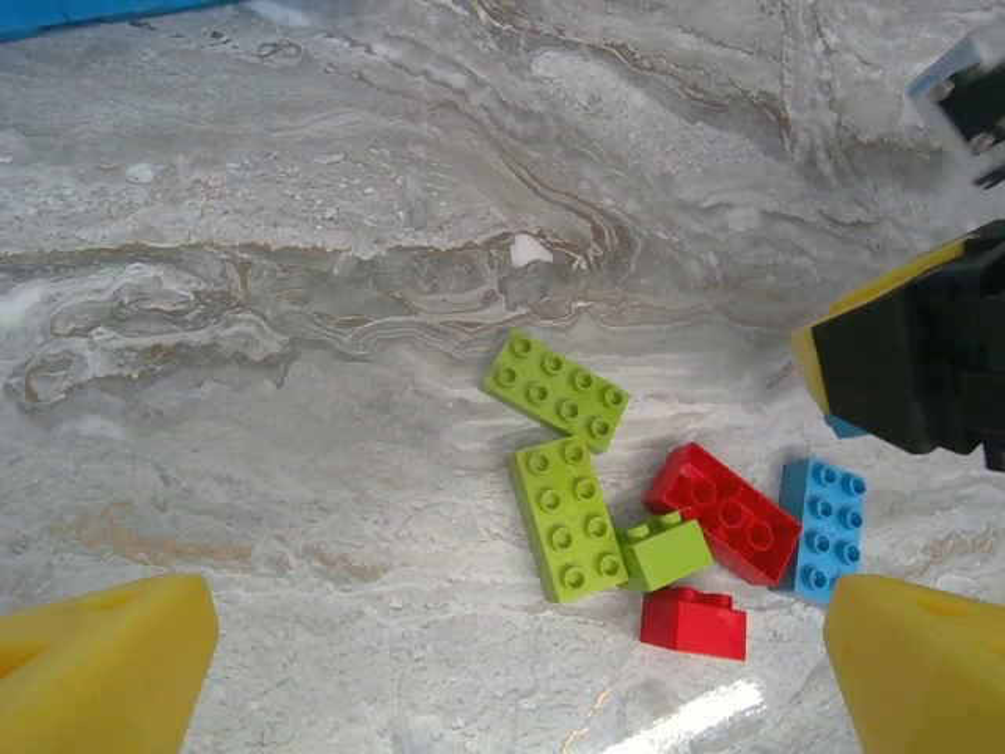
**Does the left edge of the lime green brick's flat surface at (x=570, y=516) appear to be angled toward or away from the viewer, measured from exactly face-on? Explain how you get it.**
Normal (right, down, forward): [0.23, -0.32, -0.92]
Result: toward

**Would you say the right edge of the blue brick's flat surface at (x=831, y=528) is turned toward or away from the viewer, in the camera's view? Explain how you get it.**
Normal (right, down, forward): [0.20, -0.30, -0.93]
Result: away

